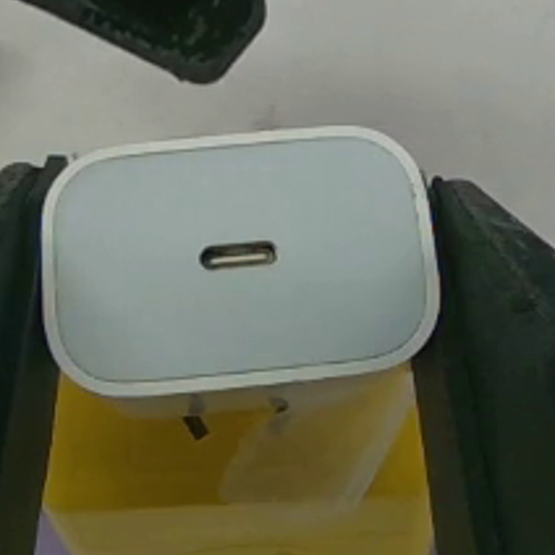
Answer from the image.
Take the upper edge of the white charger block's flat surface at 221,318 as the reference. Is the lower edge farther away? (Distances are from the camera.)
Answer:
no
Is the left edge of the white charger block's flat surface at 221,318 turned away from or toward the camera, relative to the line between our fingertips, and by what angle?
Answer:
1 degree toward the camera
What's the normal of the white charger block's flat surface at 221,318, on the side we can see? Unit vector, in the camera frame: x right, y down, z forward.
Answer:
x=0.03, y=-0.19, z=-0.98
